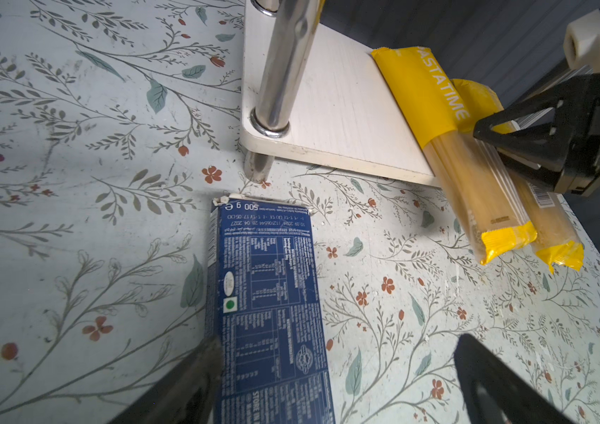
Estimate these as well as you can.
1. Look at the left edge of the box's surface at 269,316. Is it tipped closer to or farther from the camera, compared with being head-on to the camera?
Closer.
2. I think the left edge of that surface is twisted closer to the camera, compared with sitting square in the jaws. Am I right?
Yep.
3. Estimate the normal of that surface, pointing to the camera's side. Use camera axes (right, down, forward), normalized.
(0.29, -0.47, -0.83)
